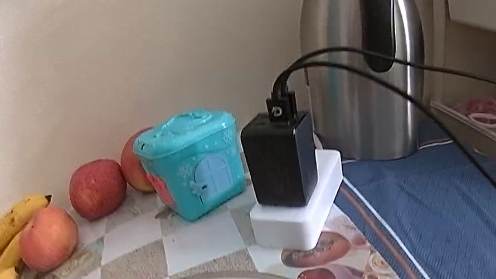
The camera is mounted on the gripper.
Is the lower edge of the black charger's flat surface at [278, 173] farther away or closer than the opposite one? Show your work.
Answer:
Normal (right, down, forward): (-0.32, 0.45, -0.84)
Result: farther away
